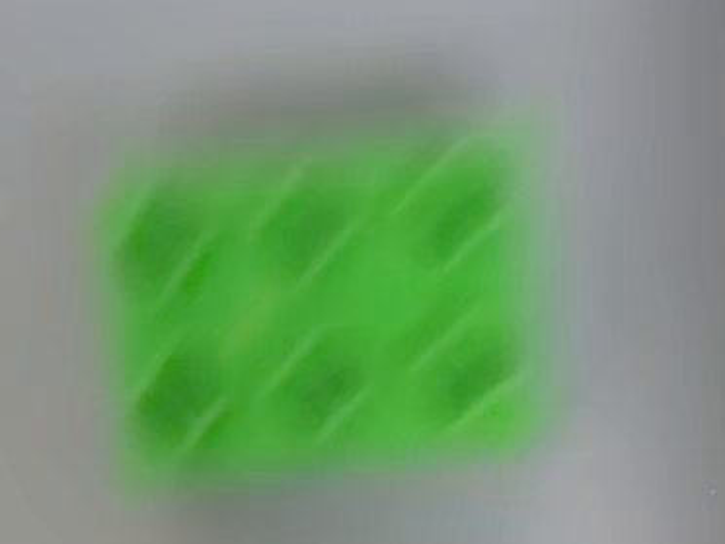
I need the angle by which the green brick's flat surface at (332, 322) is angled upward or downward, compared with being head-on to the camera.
Up by 6°
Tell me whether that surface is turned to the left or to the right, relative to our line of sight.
Left
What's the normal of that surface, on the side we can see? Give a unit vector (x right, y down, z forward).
x=-0.15, y=-0.13, z=-0.98
